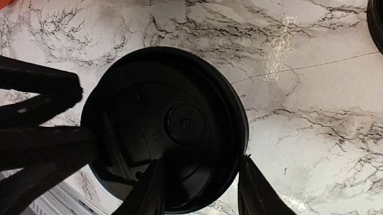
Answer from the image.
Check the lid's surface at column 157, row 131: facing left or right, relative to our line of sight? Left.
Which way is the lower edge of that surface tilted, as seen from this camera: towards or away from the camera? Away from the camera.
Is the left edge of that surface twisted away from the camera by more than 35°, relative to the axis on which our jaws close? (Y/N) N
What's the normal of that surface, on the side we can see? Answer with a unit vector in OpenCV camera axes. [-0.33, 0.09, -0.94]
